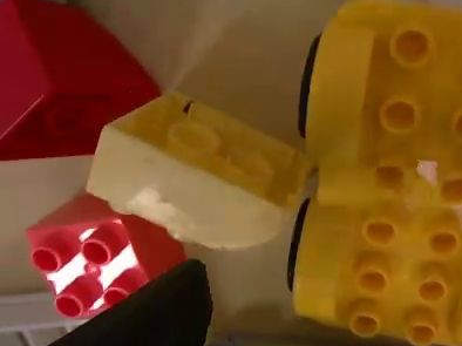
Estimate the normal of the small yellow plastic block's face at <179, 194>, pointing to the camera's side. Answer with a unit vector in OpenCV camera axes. [-0.36, 0.36, -0.86]
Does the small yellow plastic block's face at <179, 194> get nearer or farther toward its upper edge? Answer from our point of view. nearer
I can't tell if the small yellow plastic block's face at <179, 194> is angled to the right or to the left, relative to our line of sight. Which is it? to the left
